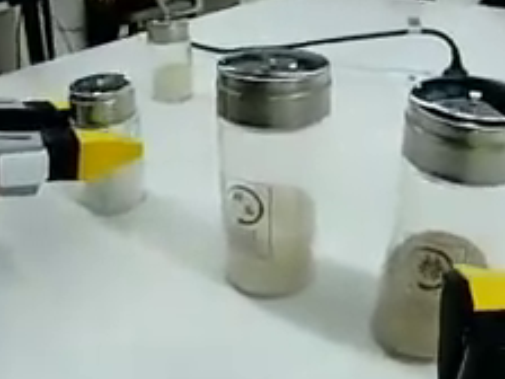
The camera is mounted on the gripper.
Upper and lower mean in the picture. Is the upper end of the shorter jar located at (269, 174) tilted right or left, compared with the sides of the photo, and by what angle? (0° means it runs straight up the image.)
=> right by 1 deg
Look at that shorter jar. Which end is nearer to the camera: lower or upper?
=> the upper end
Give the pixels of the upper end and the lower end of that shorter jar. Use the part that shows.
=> (270, 50) and (264, 296)
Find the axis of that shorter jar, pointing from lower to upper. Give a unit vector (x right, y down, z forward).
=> [0.00, -0.87, -0.50]
